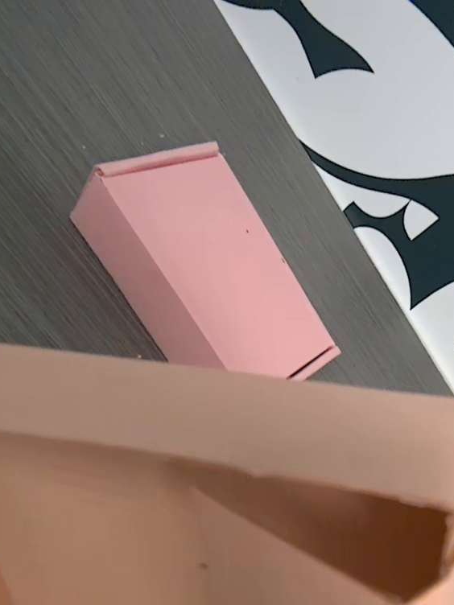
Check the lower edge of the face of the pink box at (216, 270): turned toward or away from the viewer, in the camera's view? Toward the viewer.
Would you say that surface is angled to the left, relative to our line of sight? No.
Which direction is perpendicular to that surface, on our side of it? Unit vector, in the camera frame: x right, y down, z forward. (0.52, -0.47, -0.72)
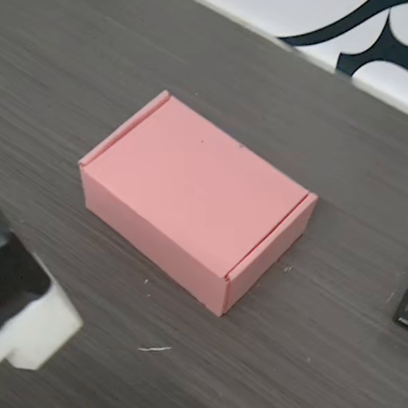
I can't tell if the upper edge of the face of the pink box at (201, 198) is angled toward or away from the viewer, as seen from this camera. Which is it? Away from the viewer.
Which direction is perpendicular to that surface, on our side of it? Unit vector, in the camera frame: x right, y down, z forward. (0.02, -0.66, -0.75)
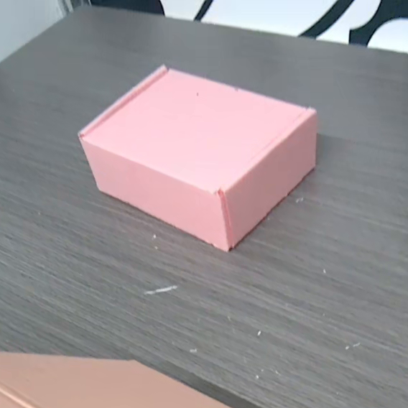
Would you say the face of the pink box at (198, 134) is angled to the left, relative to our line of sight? Yes.
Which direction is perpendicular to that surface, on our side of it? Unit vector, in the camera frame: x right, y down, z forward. (-0.23, -0.80, -0.56)
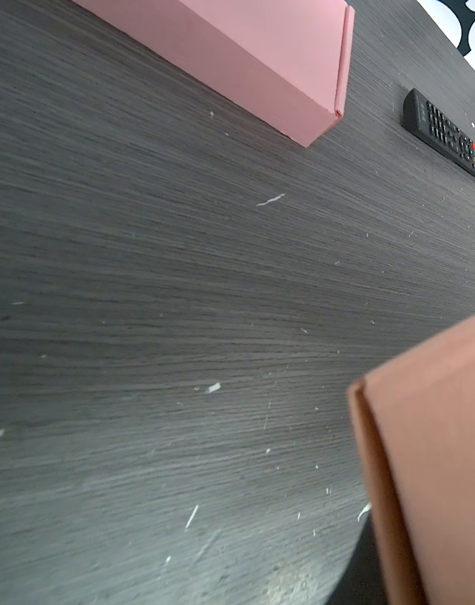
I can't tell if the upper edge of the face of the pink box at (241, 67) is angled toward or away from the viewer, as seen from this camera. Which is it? Toward the viewer.
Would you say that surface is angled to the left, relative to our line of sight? Yes.
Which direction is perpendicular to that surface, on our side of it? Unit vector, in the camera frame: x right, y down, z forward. (-0.13, 0.95, -0.29)
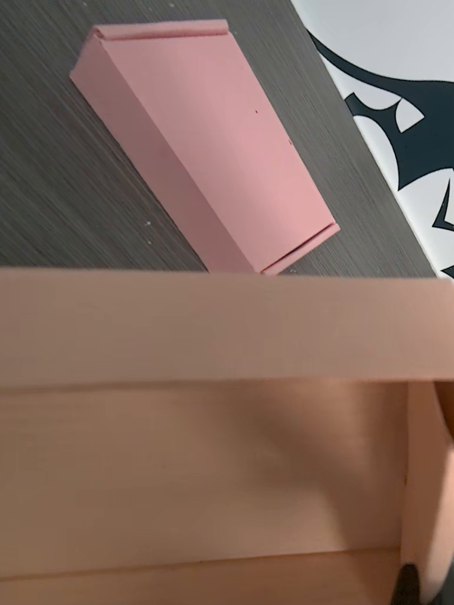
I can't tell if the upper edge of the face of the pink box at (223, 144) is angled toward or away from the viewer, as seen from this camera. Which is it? Away from the viewer.
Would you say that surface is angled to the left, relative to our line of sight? No.
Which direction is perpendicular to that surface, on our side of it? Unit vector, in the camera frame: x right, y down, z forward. (0.47, -0.25, -0.84)
